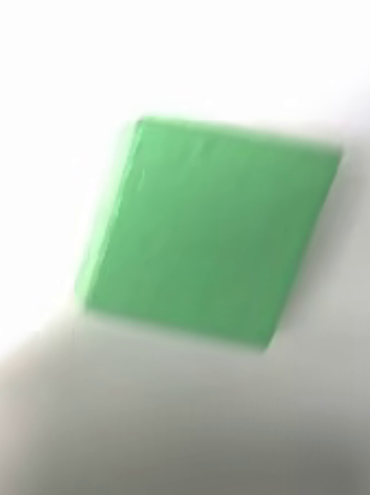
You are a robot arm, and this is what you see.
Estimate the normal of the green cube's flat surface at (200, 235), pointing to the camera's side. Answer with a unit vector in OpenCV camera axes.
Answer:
x=0.19, y=0.06, z=-0.98
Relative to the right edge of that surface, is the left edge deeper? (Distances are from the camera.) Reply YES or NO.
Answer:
NO
